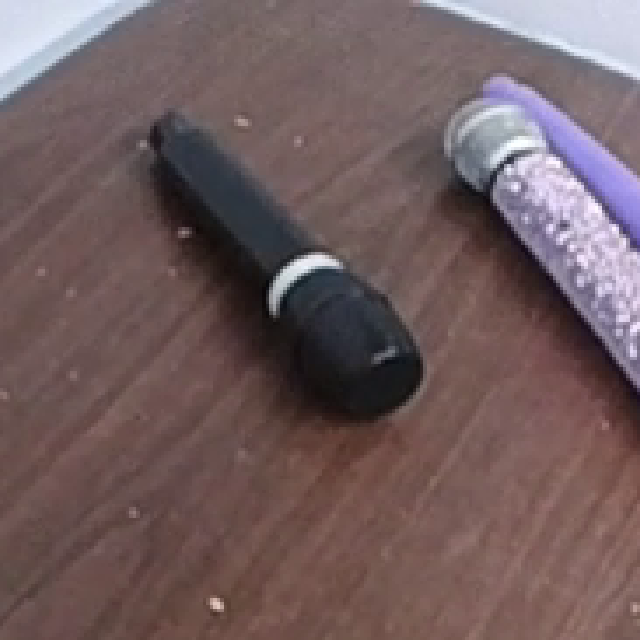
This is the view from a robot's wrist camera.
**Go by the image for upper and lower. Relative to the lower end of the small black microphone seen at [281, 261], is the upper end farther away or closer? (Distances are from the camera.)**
Farther away

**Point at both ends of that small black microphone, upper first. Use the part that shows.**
[153, 124] and [404, 403]

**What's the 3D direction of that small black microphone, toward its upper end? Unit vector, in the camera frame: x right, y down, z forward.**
[-0.45, -0.54, 0.71]

